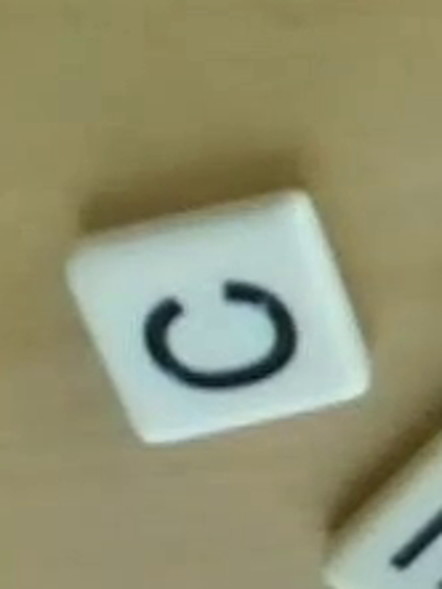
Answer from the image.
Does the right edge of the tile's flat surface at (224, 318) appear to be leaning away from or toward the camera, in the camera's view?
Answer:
Toward the camera.
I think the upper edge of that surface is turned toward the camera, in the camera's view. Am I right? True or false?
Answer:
True.
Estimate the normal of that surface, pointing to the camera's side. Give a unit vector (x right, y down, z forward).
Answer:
x=-0.17, y=0.54, z=-0.83
